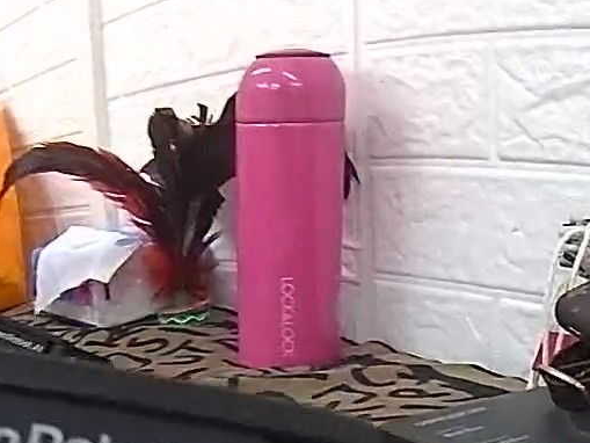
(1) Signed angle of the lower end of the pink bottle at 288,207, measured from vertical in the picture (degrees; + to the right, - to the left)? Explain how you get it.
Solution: Ends: lower 287,366; upper 294,50
Result: -1
